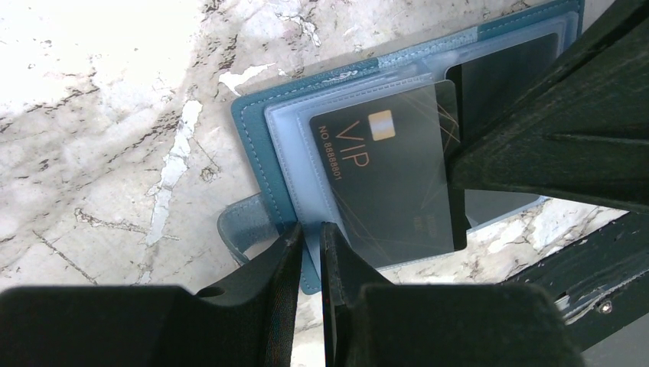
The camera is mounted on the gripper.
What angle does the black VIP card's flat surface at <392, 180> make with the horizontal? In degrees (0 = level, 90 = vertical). 13 deg
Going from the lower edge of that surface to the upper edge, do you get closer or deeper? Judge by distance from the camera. Closer
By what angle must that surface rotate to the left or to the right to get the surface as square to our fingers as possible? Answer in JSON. {"turn": "left", "degrees": 4}
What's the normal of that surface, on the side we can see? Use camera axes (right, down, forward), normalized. [0.06, 0.43, -0.90]
